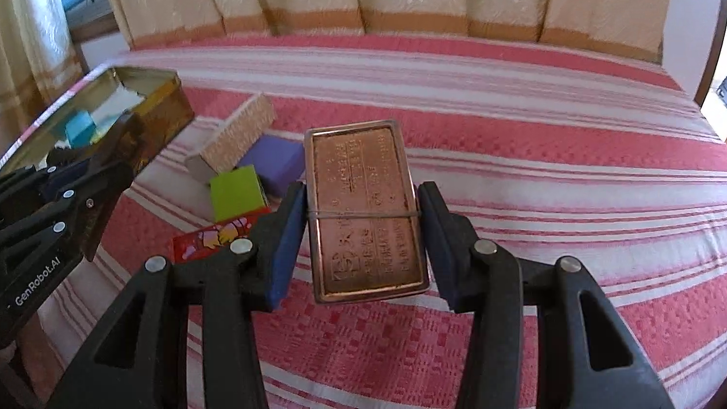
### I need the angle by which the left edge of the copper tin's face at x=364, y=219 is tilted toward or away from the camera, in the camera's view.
away by 2 deg

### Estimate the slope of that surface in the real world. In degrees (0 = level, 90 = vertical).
18 deg

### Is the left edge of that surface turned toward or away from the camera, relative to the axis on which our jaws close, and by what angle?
away by 3 deg

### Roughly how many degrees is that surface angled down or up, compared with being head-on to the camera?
up by 16 deg

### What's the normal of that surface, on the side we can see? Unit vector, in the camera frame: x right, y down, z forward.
x=-0.03, y=-0.32, z=-0.95

